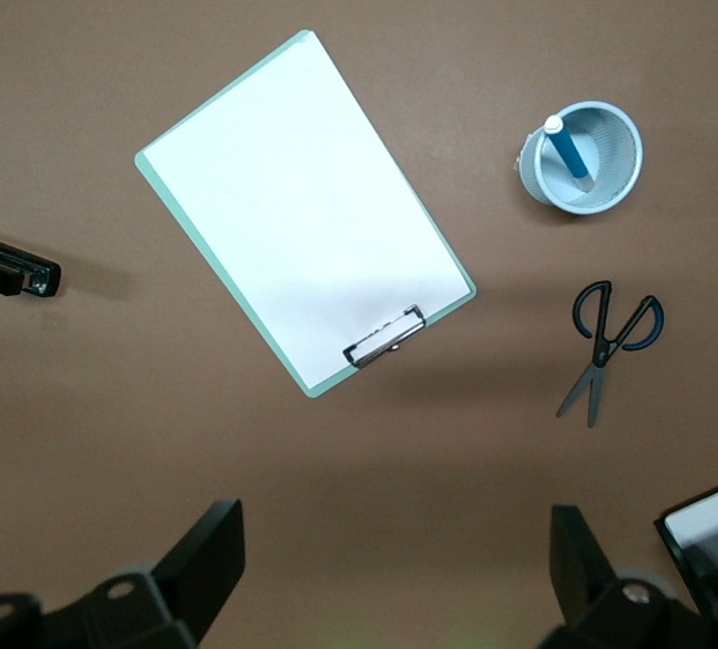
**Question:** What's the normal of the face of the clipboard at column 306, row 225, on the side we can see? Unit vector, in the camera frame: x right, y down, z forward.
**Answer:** [-0.16, 0.22, -0.96]

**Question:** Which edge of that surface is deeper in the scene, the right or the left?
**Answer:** the left edge

